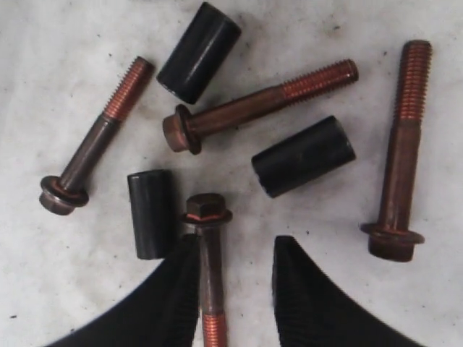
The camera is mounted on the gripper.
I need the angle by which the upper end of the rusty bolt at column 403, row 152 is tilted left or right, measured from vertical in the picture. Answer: 8° right
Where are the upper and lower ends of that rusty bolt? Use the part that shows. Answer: column 418, row 40 and column 389, row 259
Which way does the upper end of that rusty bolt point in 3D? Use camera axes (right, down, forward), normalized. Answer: x=0.11, y=-0.99, z=-0.08
